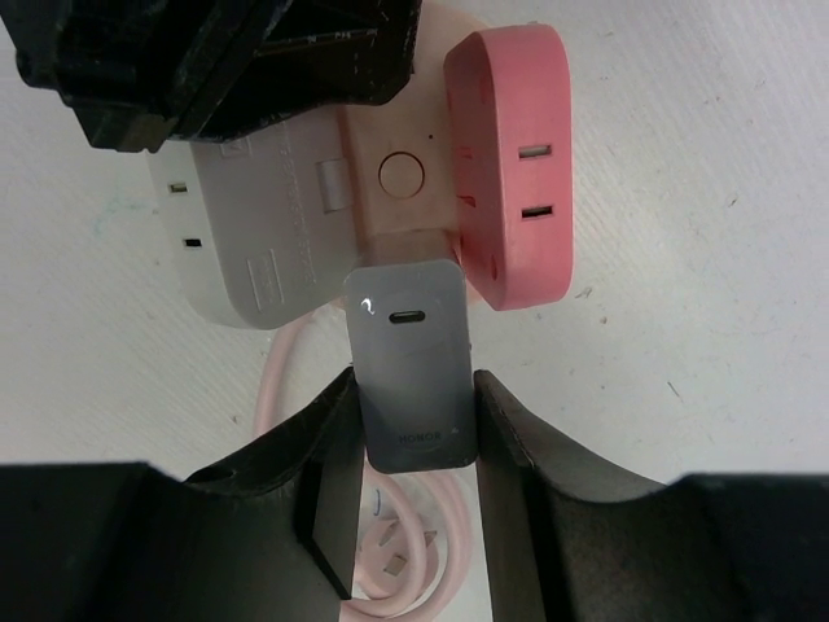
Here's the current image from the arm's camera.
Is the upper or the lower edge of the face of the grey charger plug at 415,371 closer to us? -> the upper edge
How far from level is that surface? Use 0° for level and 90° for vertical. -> 4 deg
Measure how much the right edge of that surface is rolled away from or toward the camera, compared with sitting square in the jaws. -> 2 deg away from the camera
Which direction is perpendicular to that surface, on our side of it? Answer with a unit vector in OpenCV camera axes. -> [0.01, 0.28, -0.96]
